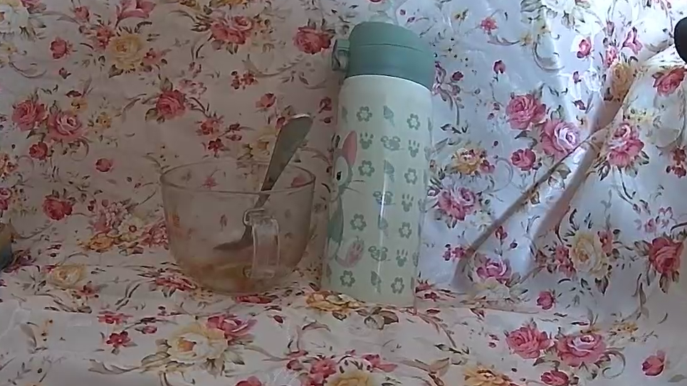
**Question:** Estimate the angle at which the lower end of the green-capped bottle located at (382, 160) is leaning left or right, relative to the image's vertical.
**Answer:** Left by 5 deg.

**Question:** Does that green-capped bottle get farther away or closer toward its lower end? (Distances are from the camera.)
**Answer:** Closer.

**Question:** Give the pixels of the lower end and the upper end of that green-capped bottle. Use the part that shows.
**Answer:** (366, 302) and (389, 20)

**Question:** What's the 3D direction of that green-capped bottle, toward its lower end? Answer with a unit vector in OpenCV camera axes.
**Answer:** [-0.11, 0.99, -0.08]

